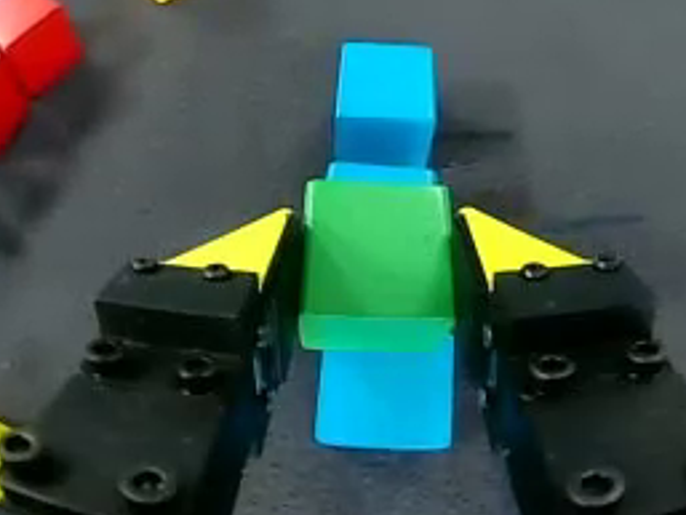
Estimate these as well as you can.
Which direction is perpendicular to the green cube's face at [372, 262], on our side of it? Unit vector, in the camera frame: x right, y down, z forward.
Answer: x=-0.02, y=-0.36, z=-0.93
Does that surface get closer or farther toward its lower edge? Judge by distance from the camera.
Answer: Closer.
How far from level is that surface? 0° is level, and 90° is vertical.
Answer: 0 degrees.
